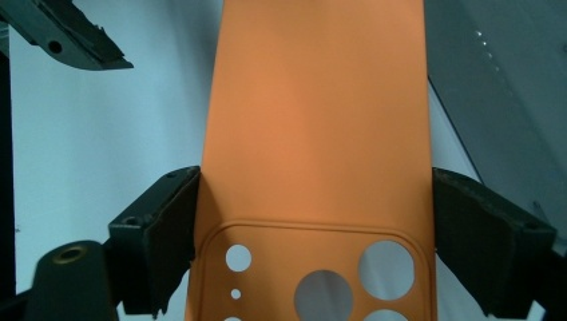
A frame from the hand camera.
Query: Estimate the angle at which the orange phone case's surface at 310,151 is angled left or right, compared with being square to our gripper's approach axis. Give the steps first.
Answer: Normal (right, down, forward): [-0.04, -0.24, -0.97]
Fingers: [-0.01, -0.31, 0.95]
Result: Left by 4°.
